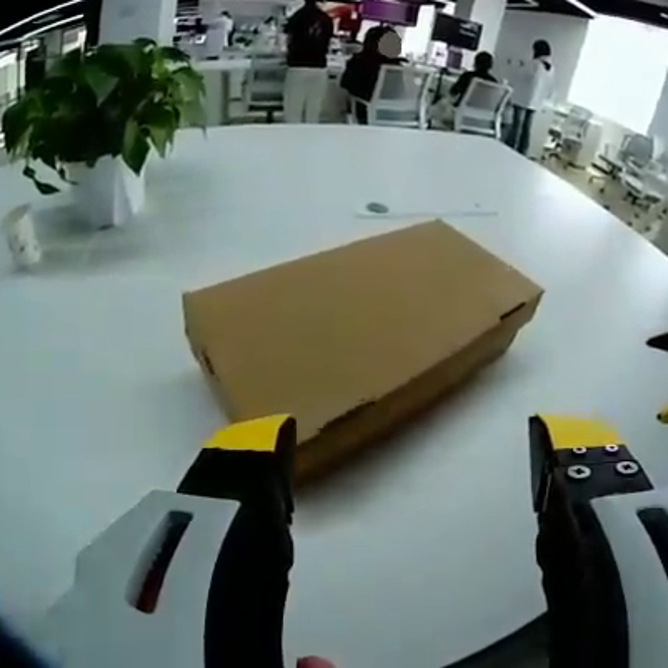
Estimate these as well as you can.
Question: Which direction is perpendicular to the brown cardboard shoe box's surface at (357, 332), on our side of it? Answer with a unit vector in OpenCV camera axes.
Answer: [0.04, -0.65, -0.76]

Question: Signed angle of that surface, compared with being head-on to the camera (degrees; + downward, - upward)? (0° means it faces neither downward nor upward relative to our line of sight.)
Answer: -41

